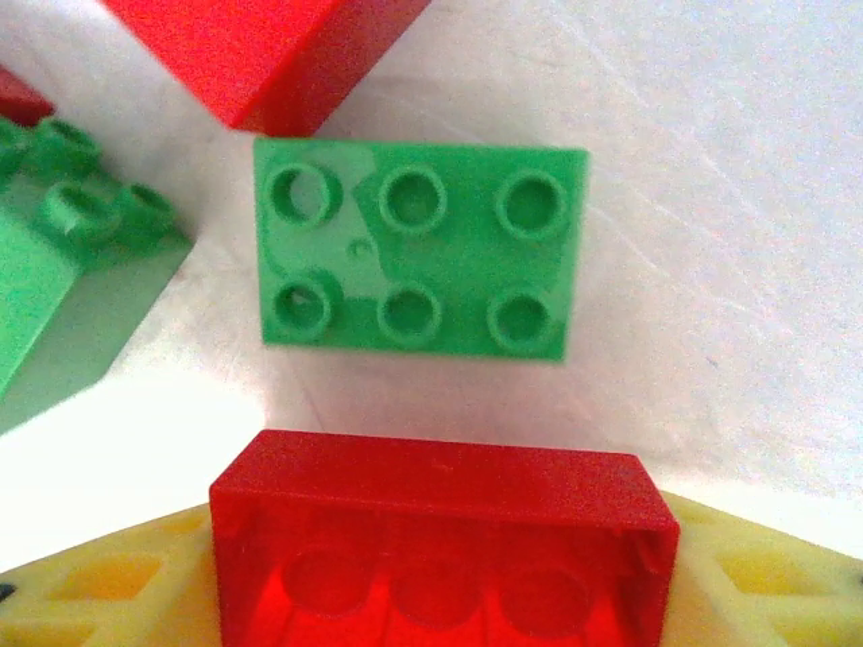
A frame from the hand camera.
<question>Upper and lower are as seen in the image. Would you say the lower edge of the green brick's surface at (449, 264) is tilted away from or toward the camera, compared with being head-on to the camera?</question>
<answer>Away.</answer>
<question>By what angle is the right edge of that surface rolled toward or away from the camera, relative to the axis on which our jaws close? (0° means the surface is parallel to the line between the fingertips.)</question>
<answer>3 degrees toward.</answer>
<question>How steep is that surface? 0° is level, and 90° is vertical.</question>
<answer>1 degree.</answer>
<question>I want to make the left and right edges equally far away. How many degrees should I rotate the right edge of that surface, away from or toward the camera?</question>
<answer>Turn it 1 degree away from the camera.</answer>
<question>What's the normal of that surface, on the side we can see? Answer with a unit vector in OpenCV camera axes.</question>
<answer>[-0.05, 0.26, -0.97]</answer>
